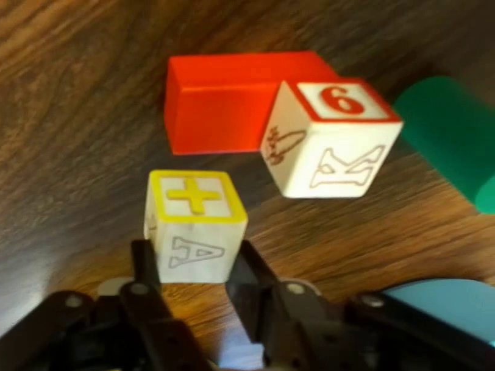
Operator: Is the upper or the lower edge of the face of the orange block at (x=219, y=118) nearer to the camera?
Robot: The upper edge.
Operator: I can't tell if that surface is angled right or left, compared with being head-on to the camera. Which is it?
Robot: Right.
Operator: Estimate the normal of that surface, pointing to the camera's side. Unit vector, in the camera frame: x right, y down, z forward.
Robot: x=0.24, y=0.63, z=-0.74
